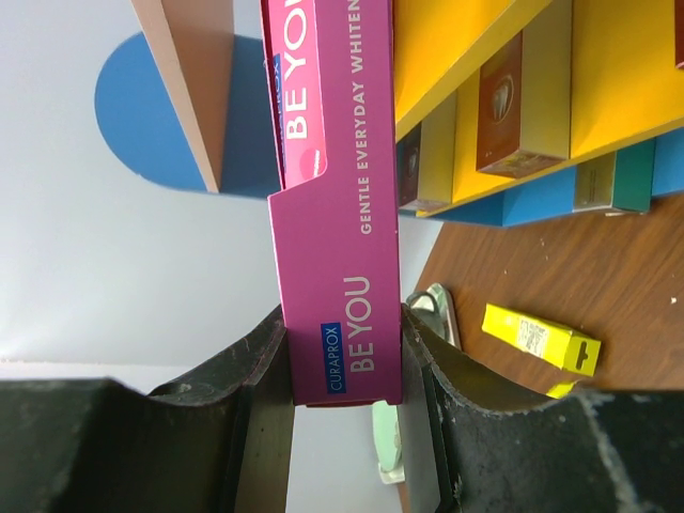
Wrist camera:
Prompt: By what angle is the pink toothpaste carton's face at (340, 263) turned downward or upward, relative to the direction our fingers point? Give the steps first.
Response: Normal (right, down, forward): x=0.01, y=0.25, z=-0.97
Fingers: x=0.01, y=-0.76, z=0.65
Result: 35° up

